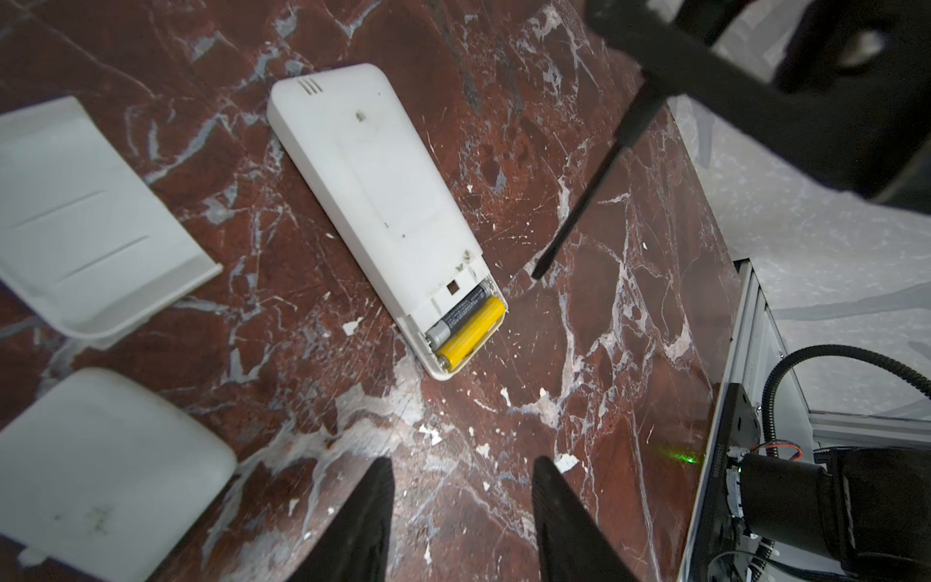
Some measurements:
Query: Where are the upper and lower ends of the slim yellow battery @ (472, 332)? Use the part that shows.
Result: (501, 300) and (442, 365)
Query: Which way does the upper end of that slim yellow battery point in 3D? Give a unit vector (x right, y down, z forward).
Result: (0.61, -0.54, 0.58)
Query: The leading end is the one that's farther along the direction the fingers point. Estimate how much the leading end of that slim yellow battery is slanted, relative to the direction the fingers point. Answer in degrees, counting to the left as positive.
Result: -40
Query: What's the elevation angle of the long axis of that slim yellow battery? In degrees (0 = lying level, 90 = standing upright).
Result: 1°.
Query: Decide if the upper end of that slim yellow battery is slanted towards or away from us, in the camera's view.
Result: Away from us.
